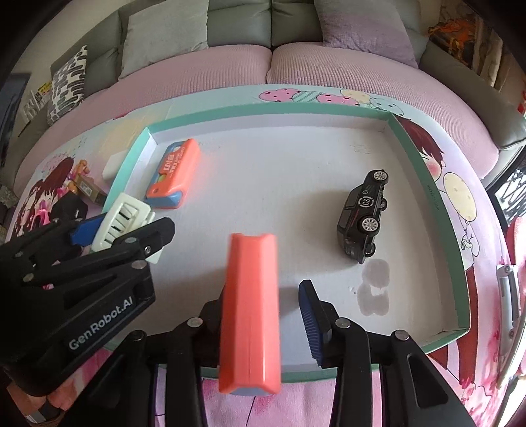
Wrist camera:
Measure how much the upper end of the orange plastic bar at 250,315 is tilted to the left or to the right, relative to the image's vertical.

right by 1°

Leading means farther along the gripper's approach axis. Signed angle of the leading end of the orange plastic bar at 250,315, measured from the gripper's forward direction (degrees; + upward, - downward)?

39

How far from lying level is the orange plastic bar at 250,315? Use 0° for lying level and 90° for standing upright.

11°

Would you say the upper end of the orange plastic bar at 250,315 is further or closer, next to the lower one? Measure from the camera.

further

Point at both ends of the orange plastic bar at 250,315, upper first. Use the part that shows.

252,233 and 249,394

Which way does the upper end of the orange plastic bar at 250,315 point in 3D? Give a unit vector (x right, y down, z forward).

[0.00, -0.75, 0.67]

